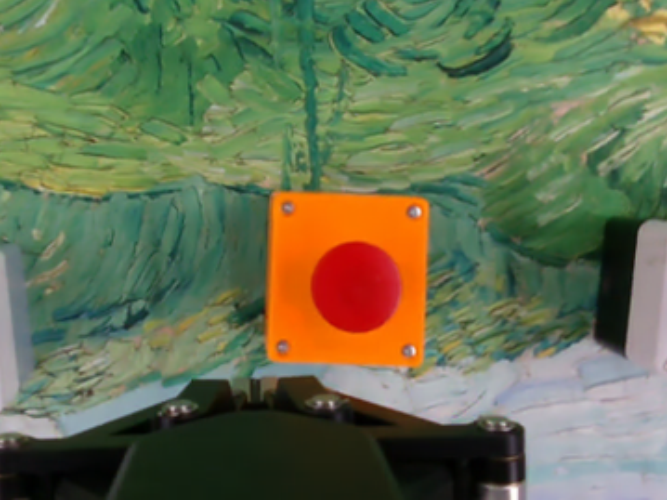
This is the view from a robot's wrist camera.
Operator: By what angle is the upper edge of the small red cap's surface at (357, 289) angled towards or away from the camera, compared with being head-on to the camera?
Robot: 7 deg towards the camera
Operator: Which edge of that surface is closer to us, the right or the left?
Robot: The left edge
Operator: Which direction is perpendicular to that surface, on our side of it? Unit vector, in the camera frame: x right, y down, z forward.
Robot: x=0.12, y=0.08, z=-0.99
